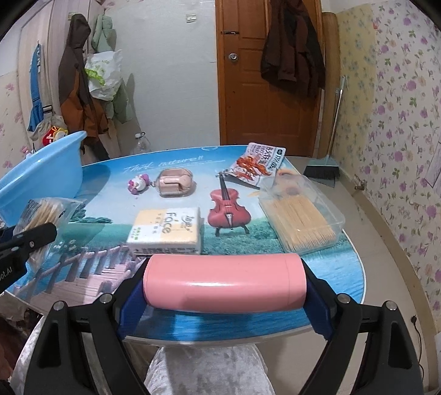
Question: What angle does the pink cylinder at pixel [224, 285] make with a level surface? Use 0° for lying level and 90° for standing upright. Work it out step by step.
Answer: Ends: right [306, 280]; left [143, 280]
Axis, left to right (right, down, forward): (1.00, -0.02, -0.07)
Up: (-0.04, -0.82, -0.57)
Result: 1°

